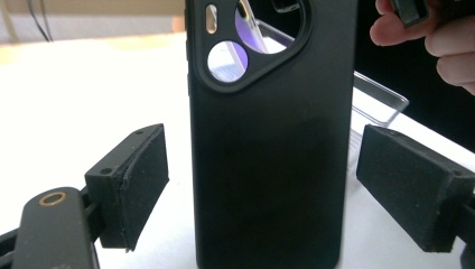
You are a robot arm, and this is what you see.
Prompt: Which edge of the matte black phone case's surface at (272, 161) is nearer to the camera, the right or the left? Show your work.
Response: Normal (right, down, forward): (0.08, 0.15, -0.99)
Result: Left.

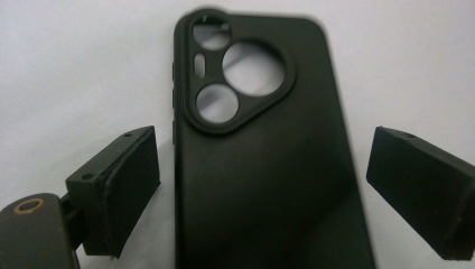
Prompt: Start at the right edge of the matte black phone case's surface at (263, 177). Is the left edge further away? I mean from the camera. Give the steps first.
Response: Normal (right, down, forward): (0.13, -0.25, -0.96)
Result: No.

